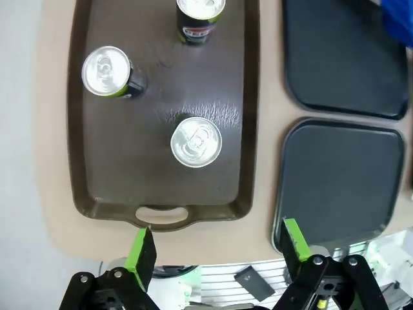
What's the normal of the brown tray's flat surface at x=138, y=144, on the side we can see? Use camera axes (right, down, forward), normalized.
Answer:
(0.11, 0.20, -0.97)
